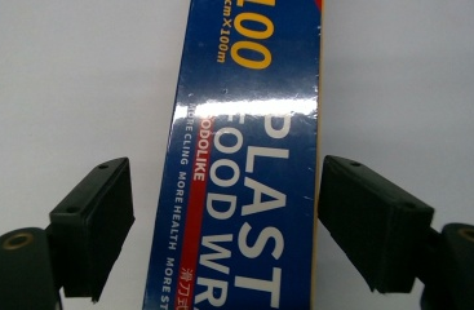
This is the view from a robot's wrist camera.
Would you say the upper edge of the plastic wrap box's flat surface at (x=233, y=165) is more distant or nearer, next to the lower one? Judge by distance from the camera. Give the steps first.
Normal (right, down, forward): x=0.02, y=-0.24, z=-0.97
Result: More distant.

